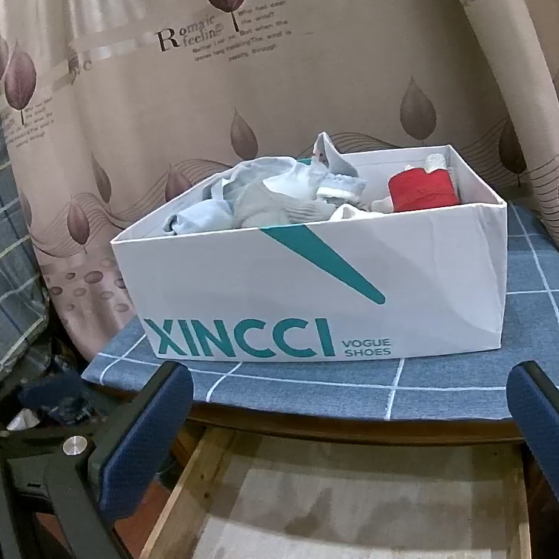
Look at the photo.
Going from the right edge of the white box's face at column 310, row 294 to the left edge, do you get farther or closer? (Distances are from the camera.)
Farther
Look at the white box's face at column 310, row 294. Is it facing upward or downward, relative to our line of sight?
Down
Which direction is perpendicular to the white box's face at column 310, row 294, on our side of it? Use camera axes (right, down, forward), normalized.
x=-0.26, y=0.52, z=-0.81
